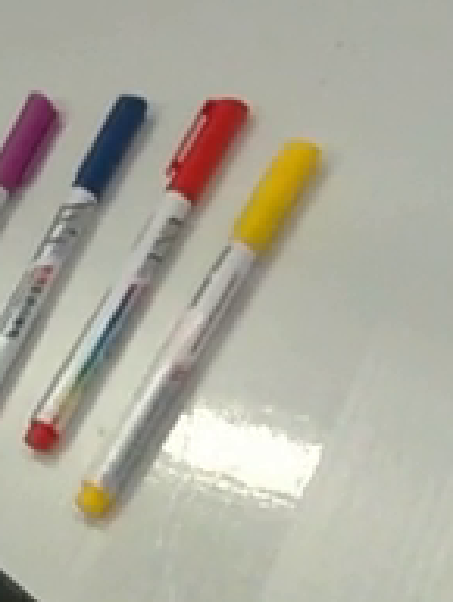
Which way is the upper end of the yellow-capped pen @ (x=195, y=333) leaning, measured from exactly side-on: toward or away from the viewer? away
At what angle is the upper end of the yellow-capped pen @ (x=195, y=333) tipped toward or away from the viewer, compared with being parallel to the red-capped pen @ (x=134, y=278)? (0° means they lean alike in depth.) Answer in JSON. {"direction": "toward", "degrees": 2}
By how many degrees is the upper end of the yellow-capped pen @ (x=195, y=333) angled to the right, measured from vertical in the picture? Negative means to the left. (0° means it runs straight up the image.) 31
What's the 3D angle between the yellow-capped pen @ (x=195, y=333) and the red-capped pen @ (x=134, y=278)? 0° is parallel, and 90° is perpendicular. 3 deg
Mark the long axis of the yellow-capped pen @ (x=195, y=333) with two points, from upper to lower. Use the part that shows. (x=308, y=142) and (x=86, y=516)
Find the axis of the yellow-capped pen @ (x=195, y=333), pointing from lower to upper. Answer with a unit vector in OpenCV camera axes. (0.46, -0.82, 0.34)
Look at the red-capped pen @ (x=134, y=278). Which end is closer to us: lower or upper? lower
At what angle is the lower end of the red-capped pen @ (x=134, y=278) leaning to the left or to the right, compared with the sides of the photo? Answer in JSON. {"direction": "left", "degrees": 29}
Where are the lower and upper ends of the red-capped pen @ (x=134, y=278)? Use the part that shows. (x=38, y=452) and (x=233, y=97)
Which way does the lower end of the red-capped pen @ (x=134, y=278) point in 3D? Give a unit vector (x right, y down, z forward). (-0.42, 0.83, -0.37)
